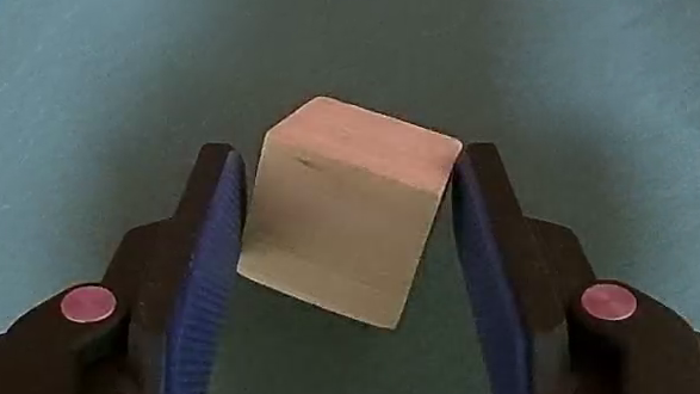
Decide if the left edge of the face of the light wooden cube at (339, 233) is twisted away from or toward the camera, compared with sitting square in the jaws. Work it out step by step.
Normal (right, down, forward): [-0.34, 0.45, -0.82]
Line between the fingertips: [1.00, 0.00, 0.01]
Result: away

